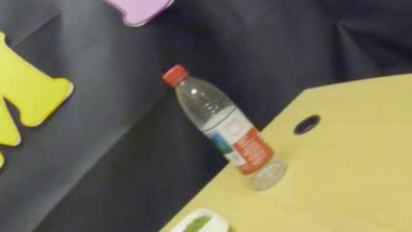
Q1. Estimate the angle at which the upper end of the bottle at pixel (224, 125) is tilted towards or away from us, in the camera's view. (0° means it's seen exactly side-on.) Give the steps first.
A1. Ends: upper (169, 70); lower (274, 183)
Axis, lower to upper (right, down, forward): (-0.63, -0.78, -0.01)
Result: 4 degrees towards

